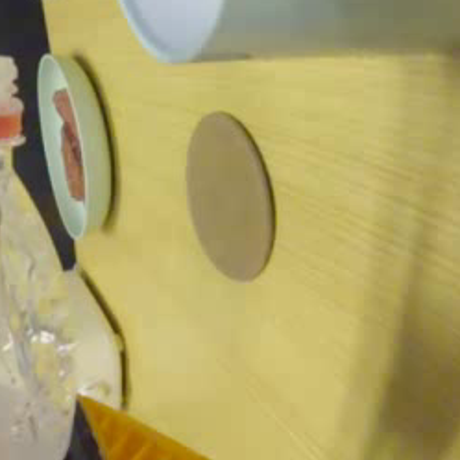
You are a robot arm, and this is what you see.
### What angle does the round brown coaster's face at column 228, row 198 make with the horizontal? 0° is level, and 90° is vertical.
0 deg.

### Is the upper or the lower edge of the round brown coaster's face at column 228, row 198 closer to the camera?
The upper edge.

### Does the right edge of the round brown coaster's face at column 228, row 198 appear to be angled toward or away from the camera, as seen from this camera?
Toward the camera.

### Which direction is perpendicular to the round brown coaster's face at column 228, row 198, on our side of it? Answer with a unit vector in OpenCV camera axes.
(-0.87, 0.14, -0.48)

